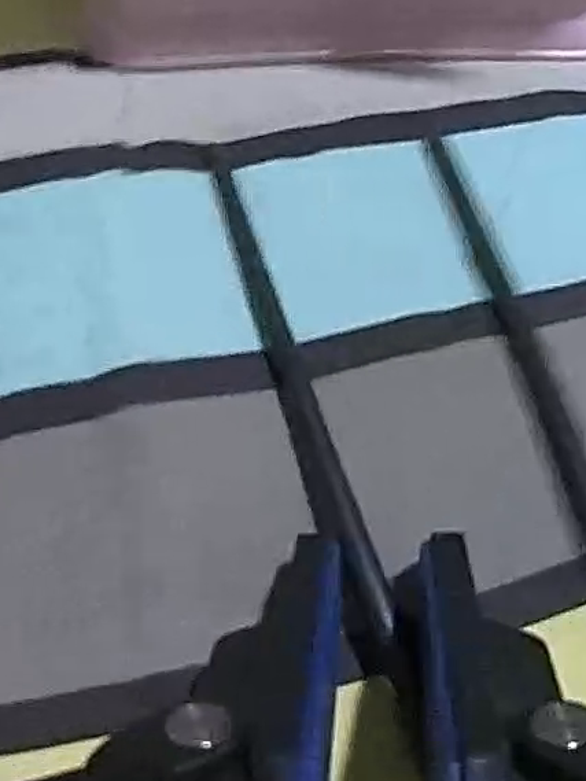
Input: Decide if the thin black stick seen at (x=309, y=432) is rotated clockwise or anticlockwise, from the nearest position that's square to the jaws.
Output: anticlockwise
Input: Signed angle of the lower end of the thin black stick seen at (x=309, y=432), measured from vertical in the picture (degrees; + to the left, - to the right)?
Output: -19
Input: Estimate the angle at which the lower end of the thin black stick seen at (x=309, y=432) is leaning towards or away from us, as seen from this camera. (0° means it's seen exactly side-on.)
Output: 30° towards
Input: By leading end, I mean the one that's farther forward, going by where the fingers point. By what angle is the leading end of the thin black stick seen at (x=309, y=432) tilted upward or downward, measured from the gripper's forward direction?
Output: 42° up
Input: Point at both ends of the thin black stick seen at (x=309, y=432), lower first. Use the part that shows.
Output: (x=411, y=710) and (x=214, y=150)
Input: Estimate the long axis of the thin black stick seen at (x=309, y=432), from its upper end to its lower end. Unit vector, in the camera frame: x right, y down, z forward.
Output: [0.29, 0.83, -0.49]
